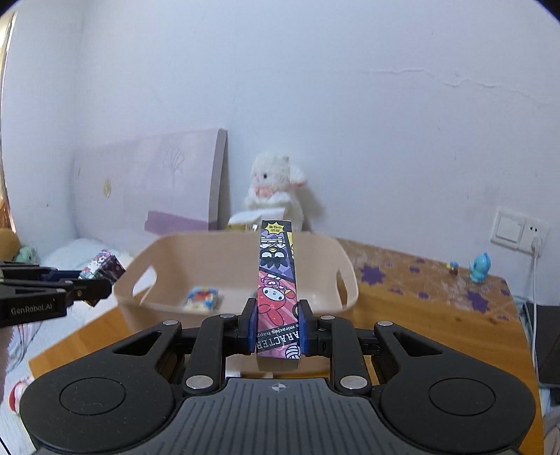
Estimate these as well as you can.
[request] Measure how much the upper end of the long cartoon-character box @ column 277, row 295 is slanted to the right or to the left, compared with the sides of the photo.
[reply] 1 deg left
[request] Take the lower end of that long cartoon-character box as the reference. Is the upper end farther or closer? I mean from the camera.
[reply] farther
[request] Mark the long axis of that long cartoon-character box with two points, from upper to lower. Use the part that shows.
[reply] column 276, row 220 and column 278, row 370
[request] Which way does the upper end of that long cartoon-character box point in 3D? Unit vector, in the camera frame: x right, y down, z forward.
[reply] x=-0.02, y=-0.61, z=0.79
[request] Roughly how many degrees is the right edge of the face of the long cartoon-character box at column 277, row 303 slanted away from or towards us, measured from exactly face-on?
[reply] 1 deg away
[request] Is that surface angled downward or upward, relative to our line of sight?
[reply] up
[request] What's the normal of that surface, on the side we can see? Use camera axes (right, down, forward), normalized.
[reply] x=0.02, y=-0.79, z=-0.61
